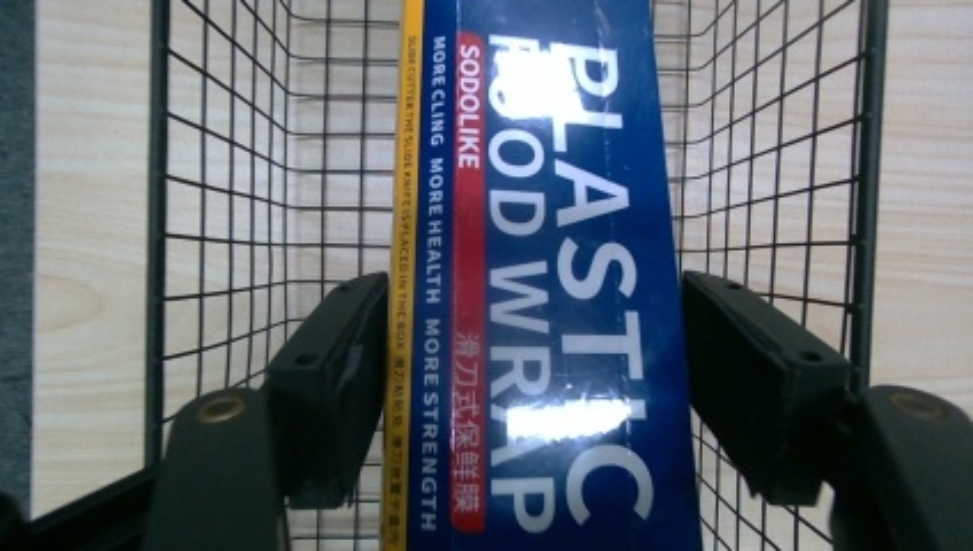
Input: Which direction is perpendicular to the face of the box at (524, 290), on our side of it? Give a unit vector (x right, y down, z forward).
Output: x=0.09, y=-0.18, z=-0.98
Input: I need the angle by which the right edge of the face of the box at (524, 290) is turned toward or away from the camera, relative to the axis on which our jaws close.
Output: 5° away.
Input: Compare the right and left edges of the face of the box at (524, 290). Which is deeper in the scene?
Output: Right.
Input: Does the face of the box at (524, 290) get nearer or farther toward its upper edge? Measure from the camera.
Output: Farther.
